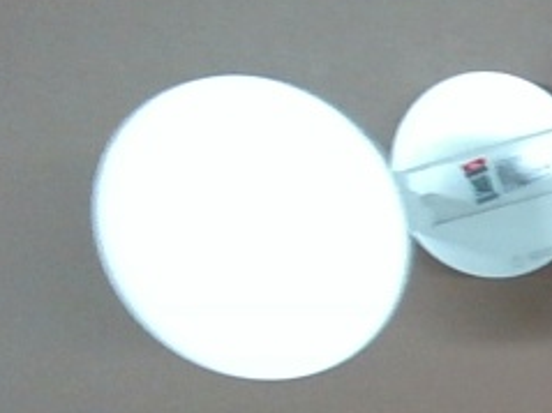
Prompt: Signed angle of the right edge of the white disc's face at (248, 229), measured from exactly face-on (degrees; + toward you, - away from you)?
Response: 20

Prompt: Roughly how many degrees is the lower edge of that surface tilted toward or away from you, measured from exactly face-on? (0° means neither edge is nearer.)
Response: Away by 6 degrees

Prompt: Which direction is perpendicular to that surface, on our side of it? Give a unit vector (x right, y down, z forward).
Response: (-0.31, 0.07, -0.95)

